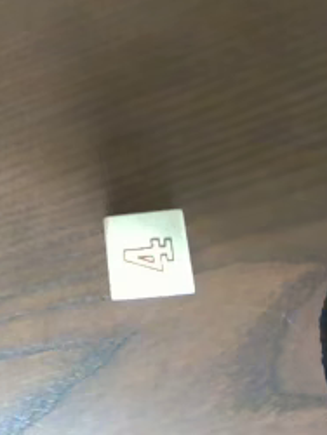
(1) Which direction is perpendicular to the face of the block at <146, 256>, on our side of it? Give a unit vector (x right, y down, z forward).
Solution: (0.04, -0.09, -1.00)
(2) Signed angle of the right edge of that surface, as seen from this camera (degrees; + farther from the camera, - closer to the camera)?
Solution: 1
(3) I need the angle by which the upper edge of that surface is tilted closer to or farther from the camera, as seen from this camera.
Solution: Farther from the camera by 2 degrees
